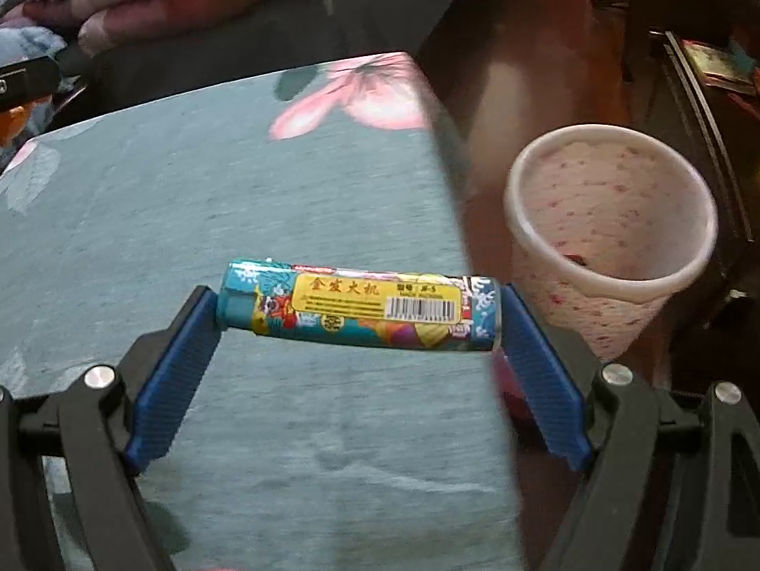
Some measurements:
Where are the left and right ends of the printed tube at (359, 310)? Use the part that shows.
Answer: (219, 295) and (499, 315)
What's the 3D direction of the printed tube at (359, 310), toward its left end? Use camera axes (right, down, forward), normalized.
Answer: x=-0.99, y=-0.07, z=-0.12
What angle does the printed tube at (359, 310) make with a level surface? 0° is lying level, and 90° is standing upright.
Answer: 16 deg
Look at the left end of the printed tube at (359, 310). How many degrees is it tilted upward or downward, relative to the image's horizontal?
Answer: upward by 4 deg
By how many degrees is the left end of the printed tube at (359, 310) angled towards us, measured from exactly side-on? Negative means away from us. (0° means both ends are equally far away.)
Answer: 5
